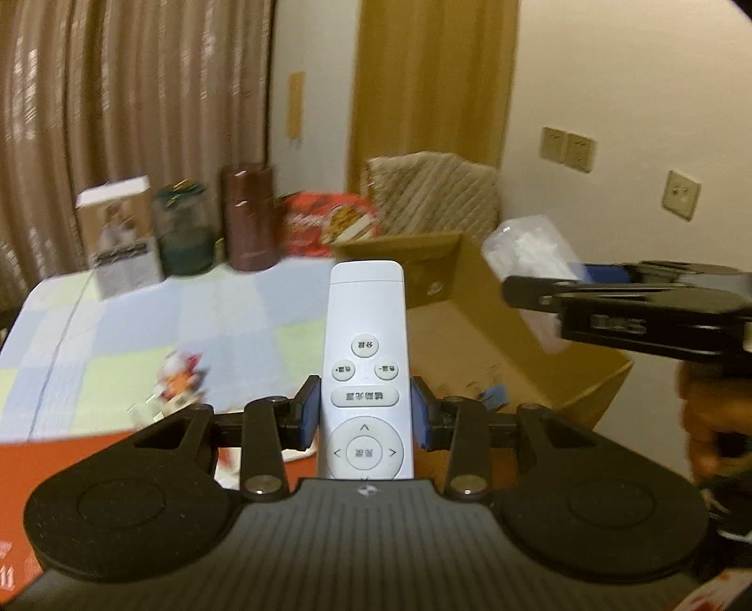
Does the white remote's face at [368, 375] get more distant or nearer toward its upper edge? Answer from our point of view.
More distant
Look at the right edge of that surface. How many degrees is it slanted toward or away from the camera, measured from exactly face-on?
2 degrees toward
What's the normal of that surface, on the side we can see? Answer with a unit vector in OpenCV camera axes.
[-0.02, -0.60, -0.80]
